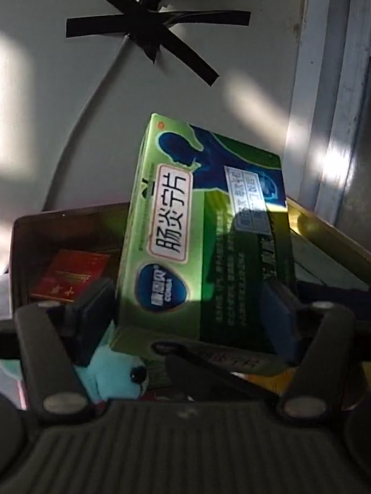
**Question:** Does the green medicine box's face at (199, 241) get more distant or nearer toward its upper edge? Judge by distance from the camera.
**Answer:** More distant

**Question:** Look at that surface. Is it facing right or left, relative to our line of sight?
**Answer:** Right

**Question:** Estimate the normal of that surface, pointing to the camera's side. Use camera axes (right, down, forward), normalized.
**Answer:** [0.37, -0.50, -0.79]

